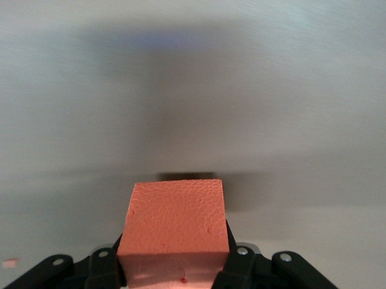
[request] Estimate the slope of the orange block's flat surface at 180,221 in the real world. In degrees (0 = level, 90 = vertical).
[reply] 79°
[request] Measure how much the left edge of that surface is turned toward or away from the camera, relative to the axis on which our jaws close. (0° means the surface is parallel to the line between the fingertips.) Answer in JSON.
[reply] {"direction": "away", "degrees": 1}
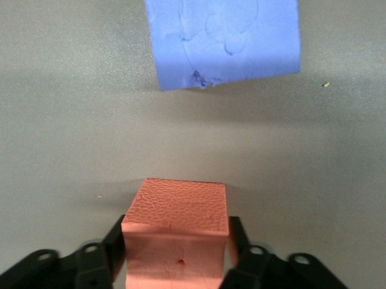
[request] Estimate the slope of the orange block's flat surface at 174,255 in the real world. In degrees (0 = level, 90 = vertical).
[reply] 3°
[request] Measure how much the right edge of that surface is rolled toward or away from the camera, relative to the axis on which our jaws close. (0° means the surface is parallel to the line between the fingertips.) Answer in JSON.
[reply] {"direction": "toward", "degrees": 3}
